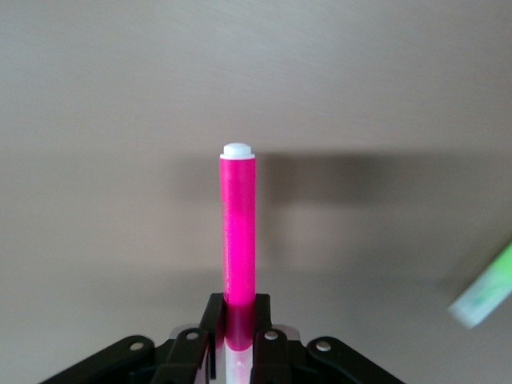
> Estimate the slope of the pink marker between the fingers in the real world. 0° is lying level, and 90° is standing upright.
3 degrees
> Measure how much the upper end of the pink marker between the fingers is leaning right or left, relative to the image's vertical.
Left by 1 degree
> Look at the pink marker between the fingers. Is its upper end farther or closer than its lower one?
Closer
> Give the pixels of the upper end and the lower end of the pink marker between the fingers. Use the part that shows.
(236,143) and (241,350)
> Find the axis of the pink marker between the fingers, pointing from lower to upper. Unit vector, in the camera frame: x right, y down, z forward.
x=-0.01, y=-0.97, z=-0.23
